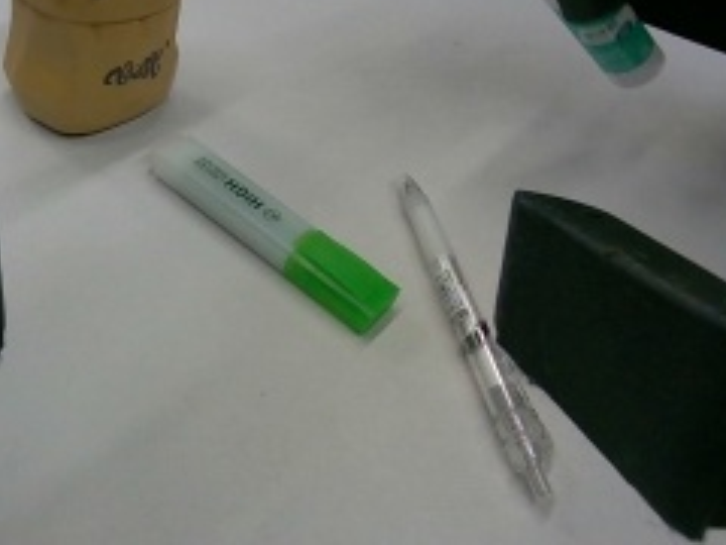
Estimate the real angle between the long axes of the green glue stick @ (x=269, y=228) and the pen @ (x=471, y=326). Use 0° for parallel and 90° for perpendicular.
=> 41°
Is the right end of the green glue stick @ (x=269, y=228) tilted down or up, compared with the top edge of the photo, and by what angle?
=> down by 36°
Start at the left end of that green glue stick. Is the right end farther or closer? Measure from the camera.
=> closer
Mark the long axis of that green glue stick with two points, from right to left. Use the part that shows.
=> (x=386, y=314) and (x=157, y=146)
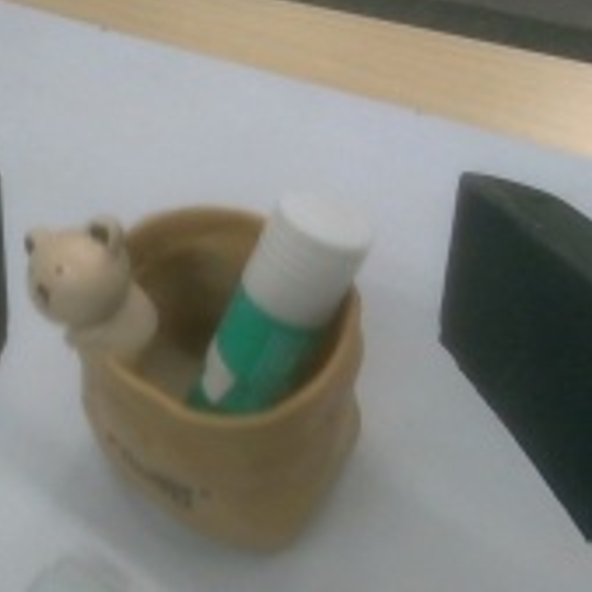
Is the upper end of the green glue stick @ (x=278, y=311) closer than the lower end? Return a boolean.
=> true
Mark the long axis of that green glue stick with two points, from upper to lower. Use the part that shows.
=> (x=337, y=203) and (x=219, y=422)
